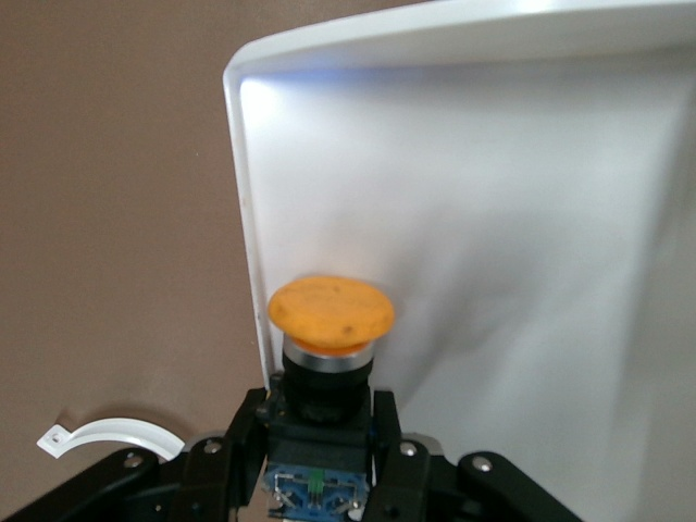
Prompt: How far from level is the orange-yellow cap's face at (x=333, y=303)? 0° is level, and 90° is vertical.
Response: 77°

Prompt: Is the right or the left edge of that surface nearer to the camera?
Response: The left edge

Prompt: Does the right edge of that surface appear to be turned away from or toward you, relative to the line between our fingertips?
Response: Away from me

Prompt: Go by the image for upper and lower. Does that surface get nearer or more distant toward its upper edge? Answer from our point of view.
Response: More distant

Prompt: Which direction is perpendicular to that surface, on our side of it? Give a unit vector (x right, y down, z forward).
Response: x=0.13, y=-0.86, z=-0.50

